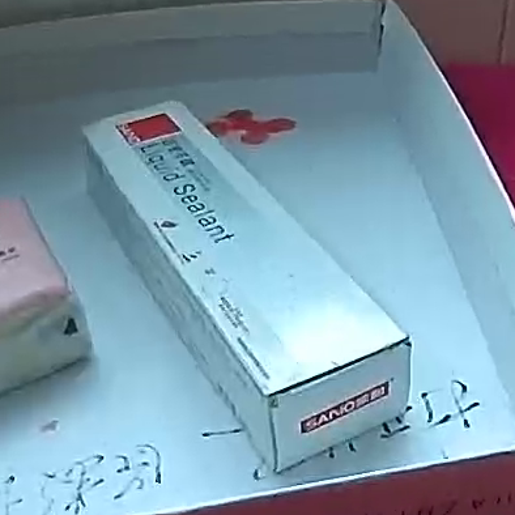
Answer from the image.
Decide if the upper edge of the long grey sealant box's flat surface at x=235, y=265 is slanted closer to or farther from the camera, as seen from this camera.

farther

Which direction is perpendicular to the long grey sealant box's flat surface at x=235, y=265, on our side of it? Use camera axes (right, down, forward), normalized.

x=-0.05, y=-0.81, z=-0.58

